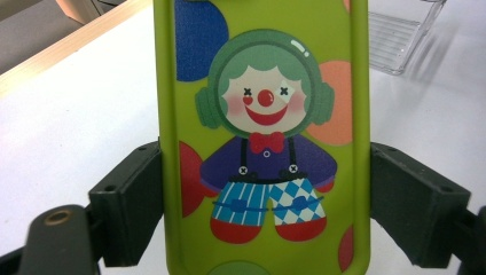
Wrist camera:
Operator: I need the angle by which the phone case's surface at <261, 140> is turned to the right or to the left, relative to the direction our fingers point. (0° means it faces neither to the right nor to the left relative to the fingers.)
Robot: 1 degree right
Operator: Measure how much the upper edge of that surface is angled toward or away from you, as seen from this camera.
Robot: 4 degrees toward
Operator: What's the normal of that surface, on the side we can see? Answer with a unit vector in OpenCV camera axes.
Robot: (0.02, 0.05, -1.00)
